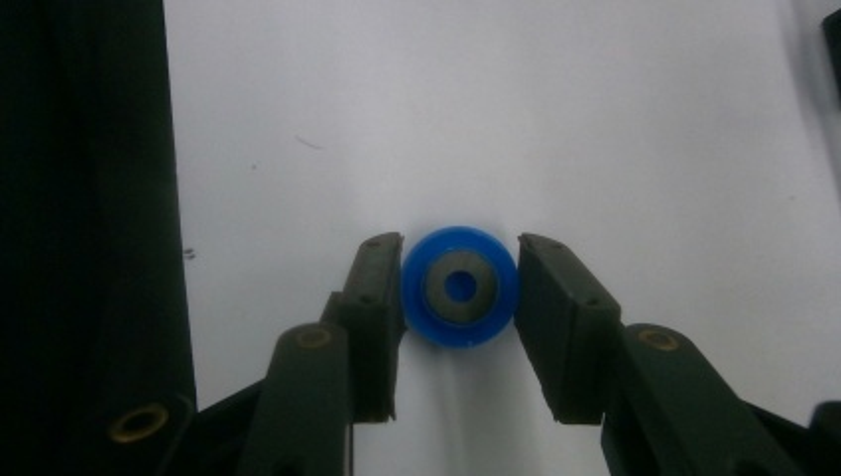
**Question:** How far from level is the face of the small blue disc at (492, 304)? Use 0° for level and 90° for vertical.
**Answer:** 13 deg

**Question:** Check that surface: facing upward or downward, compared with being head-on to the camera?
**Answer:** downward

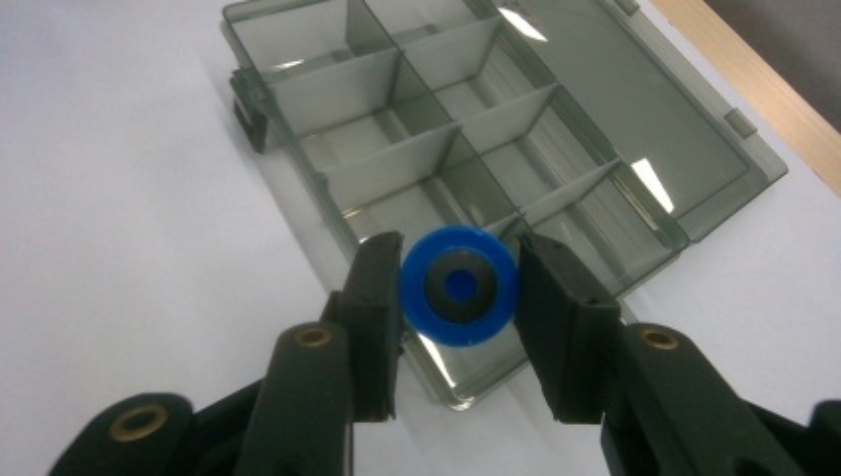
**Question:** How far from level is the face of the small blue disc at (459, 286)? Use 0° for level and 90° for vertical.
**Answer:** 28 deg

